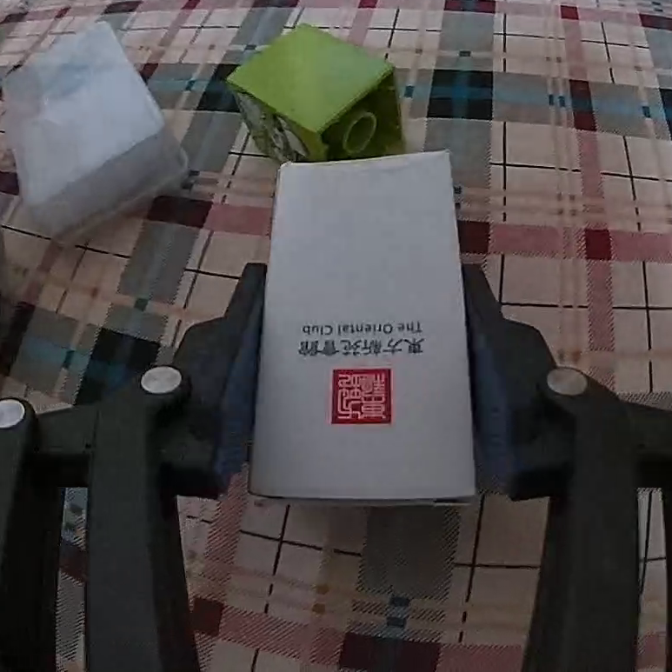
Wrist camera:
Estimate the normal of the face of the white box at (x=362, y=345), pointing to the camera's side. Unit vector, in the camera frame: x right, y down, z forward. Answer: x=-0.13, y=-0.32, z=-0.94
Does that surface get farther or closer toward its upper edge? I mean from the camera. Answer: Farther.
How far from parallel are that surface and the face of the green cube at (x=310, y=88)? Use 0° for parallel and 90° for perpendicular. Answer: 4 degrees.
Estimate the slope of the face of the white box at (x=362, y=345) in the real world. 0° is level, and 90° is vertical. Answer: 1 degree.
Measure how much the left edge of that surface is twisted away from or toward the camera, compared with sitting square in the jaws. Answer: 6 degrees away.
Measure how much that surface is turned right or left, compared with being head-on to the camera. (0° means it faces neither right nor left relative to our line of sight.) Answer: 5 degrees left.
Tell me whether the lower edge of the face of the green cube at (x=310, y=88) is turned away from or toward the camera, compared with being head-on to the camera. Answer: Toward.
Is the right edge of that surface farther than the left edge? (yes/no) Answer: No.
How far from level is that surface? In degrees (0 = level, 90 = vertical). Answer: 4 degrees.
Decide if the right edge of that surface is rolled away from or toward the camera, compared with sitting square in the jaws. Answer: Toward.
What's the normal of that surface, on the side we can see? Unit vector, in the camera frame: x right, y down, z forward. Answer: x=-0.20, y=-0.31, z=-0.93
